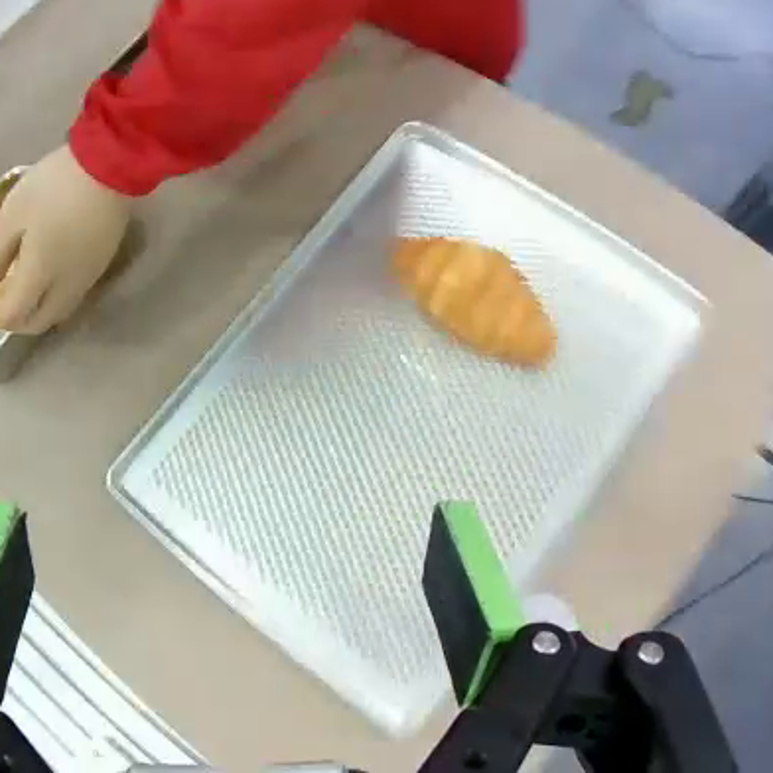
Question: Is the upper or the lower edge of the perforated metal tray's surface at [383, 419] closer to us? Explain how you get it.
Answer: Normal (right, down, forward): x=-0.05, y=-0.26, z=-0.97
Result: The lower edge.

